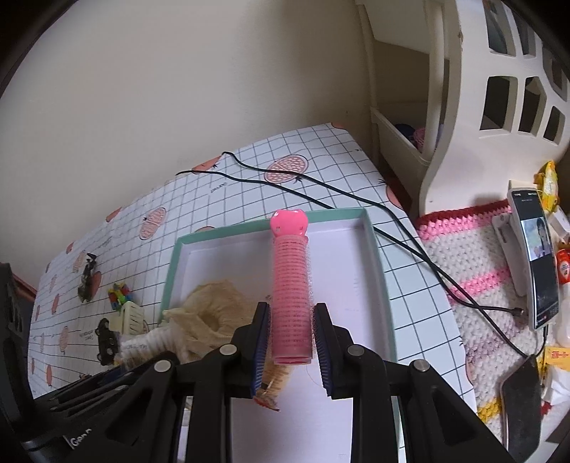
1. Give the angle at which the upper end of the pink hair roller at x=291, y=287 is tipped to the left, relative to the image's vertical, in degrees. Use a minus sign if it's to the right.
1
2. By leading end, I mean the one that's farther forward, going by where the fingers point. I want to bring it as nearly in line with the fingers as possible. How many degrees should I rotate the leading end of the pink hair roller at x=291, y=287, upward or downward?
Turn it 41° down
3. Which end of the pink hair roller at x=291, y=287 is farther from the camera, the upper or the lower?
Upper
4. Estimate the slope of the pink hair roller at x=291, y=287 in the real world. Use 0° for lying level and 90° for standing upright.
3°
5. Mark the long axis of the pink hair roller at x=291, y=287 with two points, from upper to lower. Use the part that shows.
x=289, y=209 and x=292, y=364
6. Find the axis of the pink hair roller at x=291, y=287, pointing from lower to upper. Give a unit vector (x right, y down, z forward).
(0.00, -0.77, 0.64)
